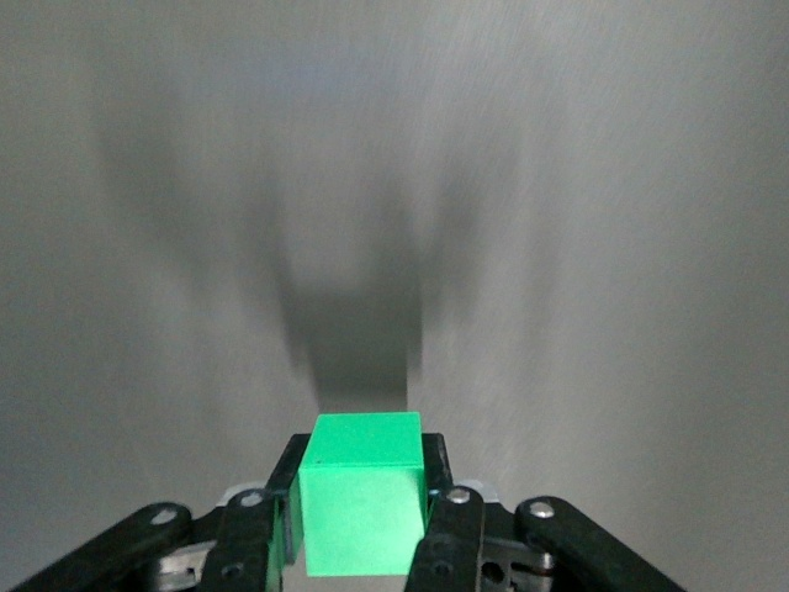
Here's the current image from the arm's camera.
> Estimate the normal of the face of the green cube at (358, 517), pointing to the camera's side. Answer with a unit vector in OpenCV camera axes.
x=0.00, y=0.11, z=-0.99
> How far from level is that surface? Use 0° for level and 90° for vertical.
11 degrees.
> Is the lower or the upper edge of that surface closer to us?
Upper.
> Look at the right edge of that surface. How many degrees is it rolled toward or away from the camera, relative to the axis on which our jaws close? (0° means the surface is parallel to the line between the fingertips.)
1 degree away.
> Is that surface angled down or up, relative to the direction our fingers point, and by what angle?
2 degrees down.
